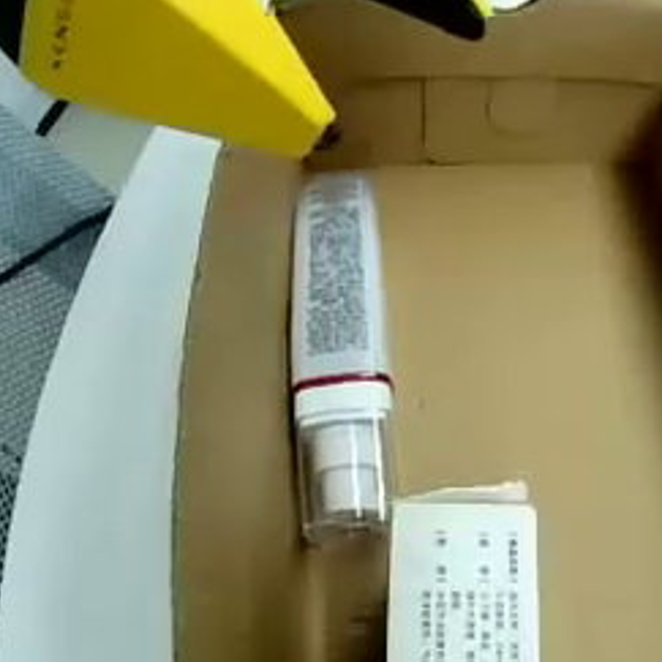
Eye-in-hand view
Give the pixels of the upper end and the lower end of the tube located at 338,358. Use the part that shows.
338,175 and 347,541
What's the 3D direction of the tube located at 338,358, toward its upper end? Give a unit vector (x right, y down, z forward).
[-0.02, -0.89, 0.46]
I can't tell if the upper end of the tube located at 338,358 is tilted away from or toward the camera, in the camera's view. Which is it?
away
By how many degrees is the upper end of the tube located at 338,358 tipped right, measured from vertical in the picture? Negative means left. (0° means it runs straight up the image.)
-2
